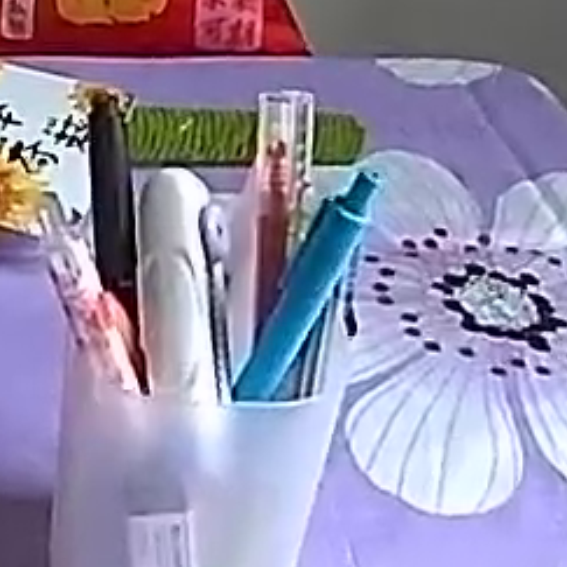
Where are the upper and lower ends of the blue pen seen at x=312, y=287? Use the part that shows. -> x=370, y=167 and x=251, y=406
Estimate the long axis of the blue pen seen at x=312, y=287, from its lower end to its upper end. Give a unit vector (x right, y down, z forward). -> [0.38, -0.78, -0.50]
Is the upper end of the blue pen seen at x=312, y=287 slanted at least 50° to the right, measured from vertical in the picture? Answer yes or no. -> No
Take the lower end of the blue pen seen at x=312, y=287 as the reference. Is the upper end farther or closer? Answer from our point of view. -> Closer
